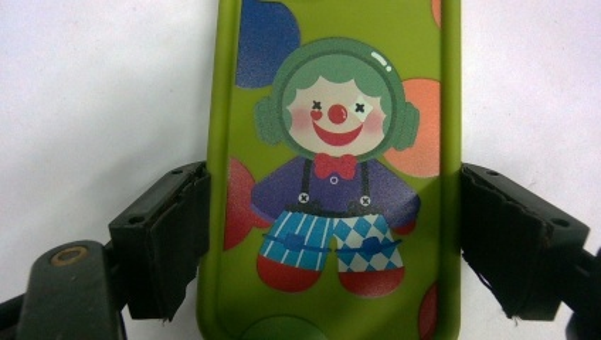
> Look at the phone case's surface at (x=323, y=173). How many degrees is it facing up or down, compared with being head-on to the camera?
5° up
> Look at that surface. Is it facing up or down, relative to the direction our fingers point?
up
